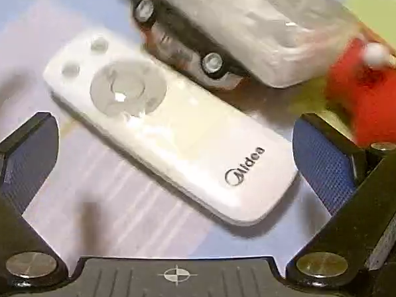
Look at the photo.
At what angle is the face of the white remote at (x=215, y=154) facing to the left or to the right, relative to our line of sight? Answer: To the right by 5°
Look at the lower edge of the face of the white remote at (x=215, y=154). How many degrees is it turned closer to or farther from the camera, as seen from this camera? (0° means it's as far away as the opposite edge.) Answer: Closer to the camera by 25°
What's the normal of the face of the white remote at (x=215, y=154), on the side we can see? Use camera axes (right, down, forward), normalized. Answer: x=0.05, y=-0.43, z=-0.90
